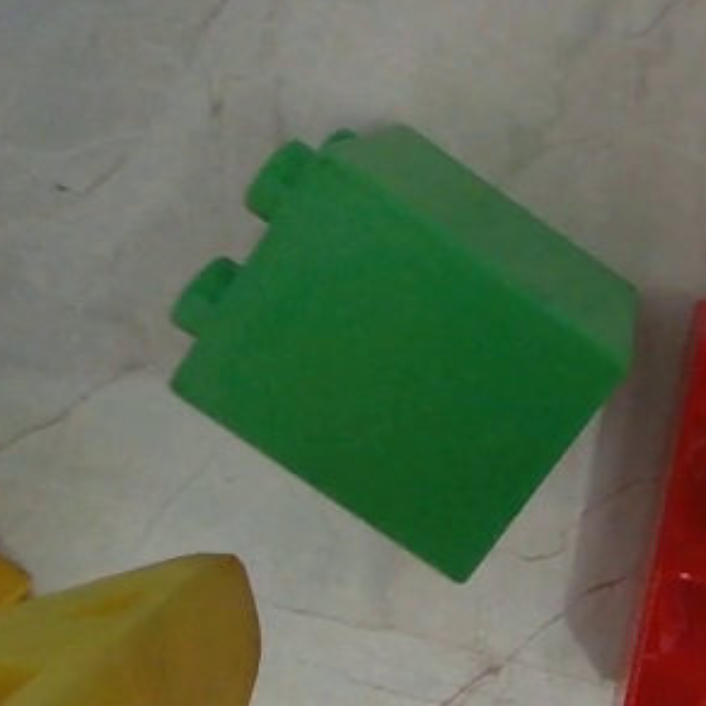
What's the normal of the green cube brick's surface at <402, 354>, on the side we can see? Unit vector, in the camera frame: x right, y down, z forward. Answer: [-0.29, 0.31, -0.91]
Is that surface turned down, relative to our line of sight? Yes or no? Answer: Yes.
